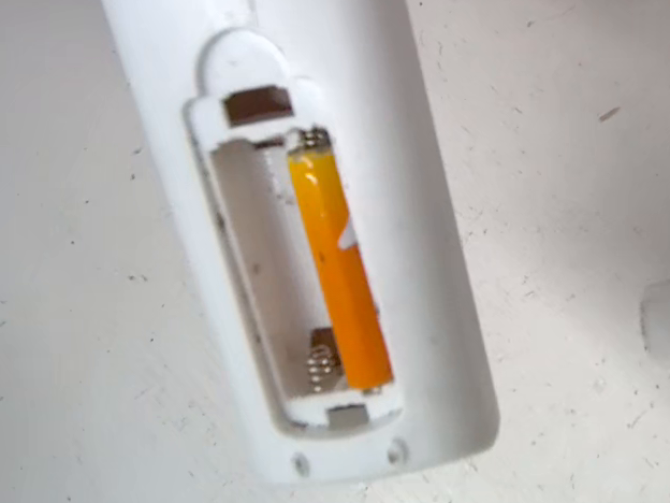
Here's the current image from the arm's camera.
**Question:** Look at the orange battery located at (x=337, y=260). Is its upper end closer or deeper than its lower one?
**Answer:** closer

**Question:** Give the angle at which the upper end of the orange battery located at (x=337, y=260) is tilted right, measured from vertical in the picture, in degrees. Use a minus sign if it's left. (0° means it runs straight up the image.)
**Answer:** -16

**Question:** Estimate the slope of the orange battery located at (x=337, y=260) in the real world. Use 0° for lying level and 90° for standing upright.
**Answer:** 33 degrees

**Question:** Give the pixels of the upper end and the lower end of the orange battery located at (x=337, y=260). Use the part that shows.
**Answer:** (x=300, y=131) and (x=373, y=388)

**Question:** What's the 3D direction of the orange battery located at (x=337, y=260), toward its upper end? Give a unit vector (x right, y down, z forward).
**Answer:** [-0.28, -0.94, -0.20]

